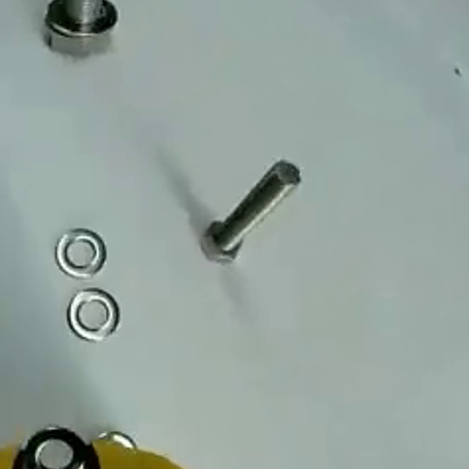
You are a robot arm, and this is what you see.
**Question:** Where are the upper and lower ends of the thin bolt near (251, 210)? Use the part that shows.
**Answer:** (293, 165) and (207, 255)

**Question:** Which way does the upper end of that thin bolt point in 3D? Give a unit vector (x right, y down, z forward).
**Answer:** [0.40, -0.37, -0.84]

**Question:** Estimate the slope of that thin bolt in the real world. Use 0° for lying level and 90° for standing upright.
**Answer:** 89 degrees

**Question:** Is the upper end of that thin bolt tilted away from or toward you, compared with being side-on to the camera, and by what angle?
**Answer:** toward me by 55 degrees

